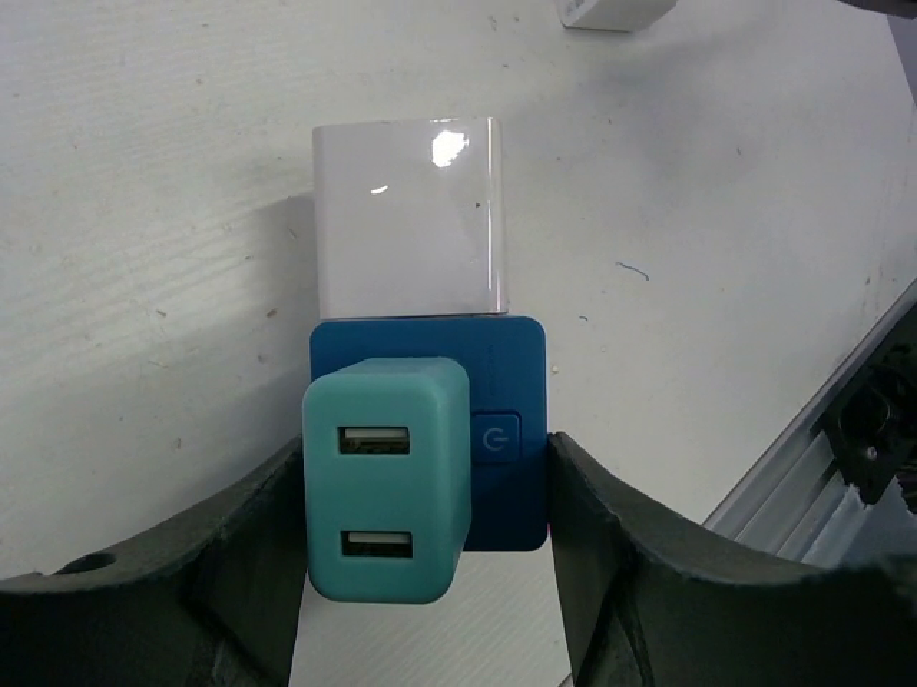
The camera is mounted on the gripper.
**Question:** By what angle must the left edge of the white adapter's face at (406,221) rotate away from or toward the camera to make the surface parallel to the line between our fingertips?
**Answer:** Turn it 5° toward the camera.

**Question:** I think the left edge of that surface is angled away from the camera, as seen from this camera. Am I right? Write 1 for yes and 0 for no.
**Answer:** 1

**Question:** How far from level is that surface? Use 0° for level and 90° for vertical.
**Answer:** 36°.

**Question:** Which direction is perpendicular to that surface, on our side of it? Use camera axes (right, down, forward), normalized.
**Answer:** (-0.08, 0.00, -1.00)

